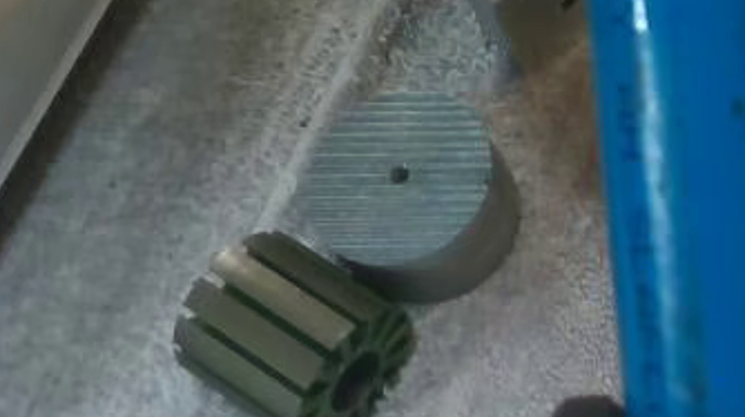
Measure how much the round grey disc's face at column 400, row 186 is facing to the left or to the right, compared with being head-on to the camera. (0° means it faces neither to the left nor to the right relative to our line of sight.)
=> left by 18 degrees
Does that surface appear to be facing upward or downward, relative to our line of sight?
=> up
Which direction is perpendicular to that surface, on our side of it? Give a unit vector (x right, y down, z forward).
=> x=-0.30, y=-0.43, z=-0.85
